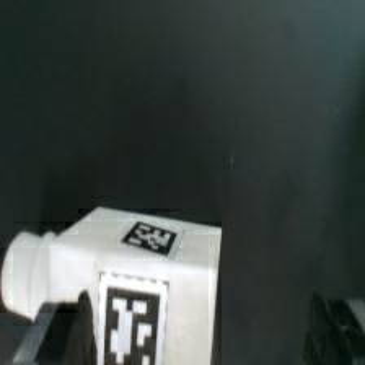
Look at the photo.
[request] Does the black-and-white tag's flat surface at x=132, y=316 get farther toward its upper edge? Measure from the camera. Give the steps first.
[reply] Normal (right, down, forward): [0.06, 0.19, -0.98]
Result: No.
